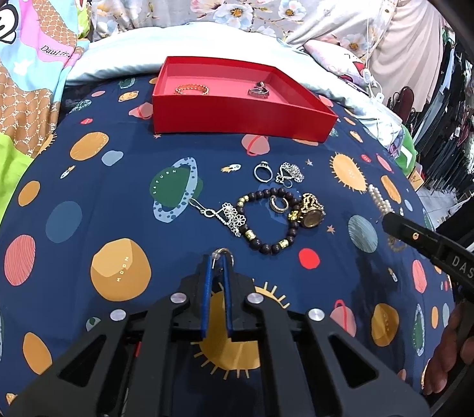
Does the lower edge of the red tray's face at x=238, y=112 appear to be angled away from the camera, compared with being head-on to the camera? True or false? true
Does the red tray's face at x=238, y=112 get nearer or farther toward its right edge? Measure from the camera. farther
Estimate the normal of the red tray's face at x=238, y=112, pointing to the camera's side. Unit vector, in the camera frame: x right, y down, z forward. [0.20, 0.84, -0.51]
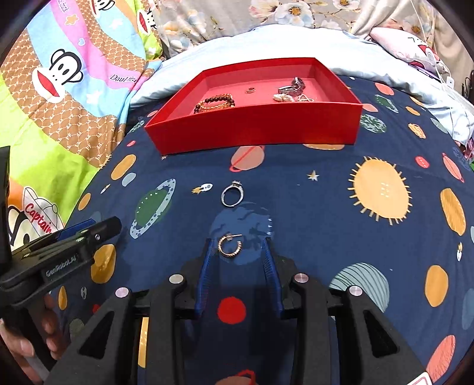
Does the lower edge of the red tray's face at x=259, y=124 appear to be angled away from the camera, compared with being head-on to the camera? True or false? true
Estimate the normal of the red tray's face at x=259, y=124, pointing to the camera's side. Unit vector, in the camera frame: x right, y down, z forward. [-0.15, 0.82, -0.56]
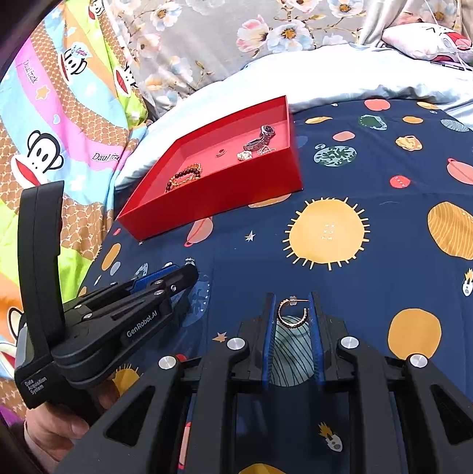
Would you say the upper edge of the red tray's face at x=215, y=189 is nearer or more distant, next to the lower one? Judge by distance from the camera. nearer
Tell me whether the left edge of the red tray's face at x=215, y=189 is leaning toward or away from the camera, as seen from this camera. away
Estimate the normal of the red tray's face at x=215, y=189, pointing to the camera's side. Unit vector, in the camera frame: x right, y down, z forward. [-0.11, 0.76, -0.64]
